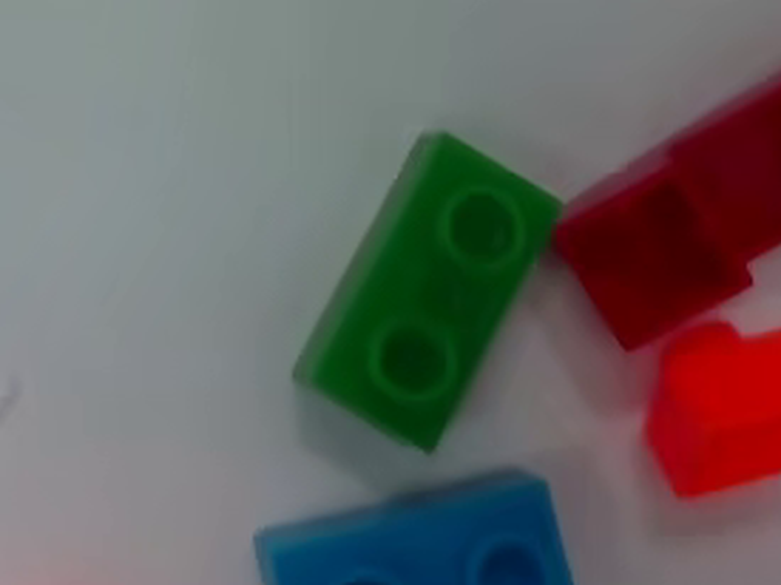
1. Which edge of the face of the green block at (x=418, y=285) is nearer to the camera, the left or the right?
left
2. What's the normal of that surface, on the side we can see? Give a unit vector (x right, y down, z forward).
[0.20, -0.01, -0.98]
